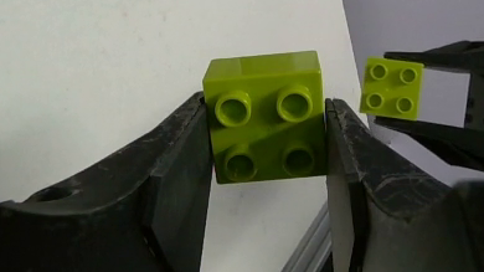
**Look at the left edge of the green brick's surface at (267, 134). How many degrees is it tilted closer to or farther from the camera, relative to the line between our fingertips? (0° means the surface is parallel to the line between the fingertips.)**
closer to the camera by 2°

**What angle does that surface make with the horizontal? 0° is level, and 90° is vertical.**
62°

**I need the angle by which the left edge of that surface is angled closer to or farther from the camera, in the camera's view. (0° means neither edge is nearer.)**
farther from the camera by 1°

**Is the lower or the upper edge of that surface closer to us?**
the upper edge

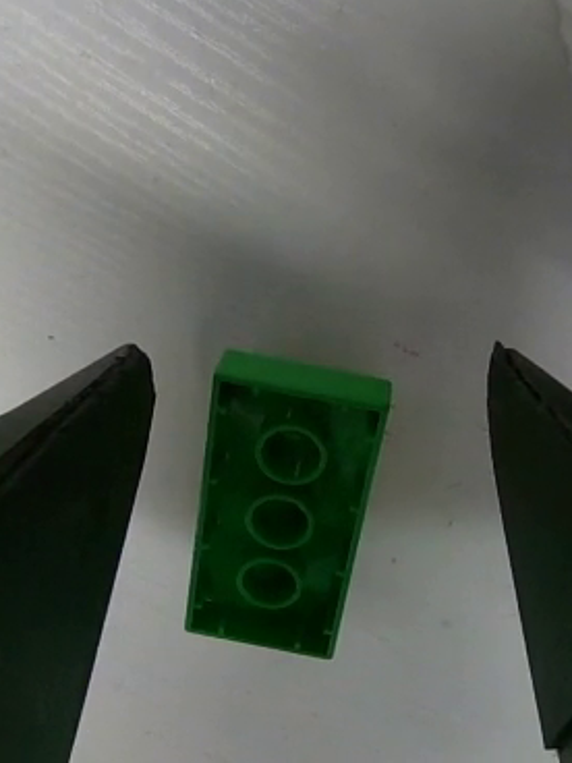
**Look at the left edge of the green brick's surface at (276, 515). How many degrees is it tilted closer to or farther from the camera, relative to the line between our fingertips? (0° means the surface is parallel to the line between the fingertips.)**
farther from the camera by 7°

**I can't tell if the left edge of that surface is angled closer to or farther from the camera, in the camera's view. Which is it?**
farther from the camera

